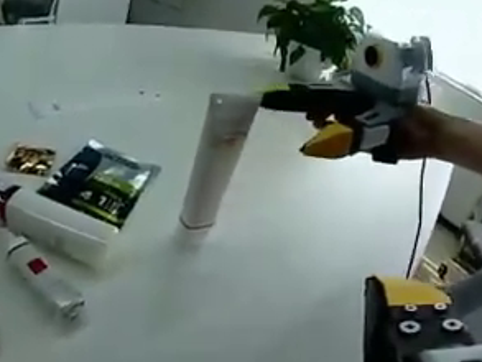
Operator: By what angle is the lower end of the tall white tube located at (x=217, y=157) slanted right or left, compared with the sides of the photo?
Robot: Left by 19 degrees.
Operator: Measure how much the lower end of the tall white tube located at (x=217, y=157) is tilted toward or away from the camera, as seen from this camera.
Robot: Away by 28 degrees.
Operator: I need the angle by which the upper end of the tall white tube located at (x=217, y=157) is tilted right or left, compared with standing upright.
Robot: 0 degrees.
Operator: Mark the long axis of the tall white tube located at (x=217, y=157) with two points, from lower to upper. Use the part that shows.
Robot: (x=192, y=230) and (x=241, y=83)
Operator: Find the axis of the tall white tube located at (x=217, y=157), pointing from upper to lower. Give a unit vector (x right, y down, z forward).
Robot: (-0.32, 0.82, 0.48)
